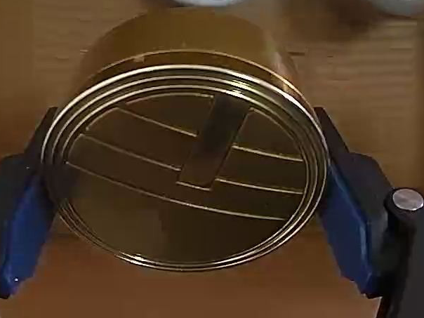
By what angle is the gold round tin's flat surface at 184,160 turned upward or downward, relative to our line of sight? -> 33° downward
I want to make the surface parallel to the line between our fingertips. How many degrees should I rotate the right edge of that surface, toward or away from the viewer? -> turn it 3° away from the viewer
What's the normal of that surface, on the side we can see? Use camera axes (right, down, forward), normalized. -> (0.03, 0.54, -0.84)
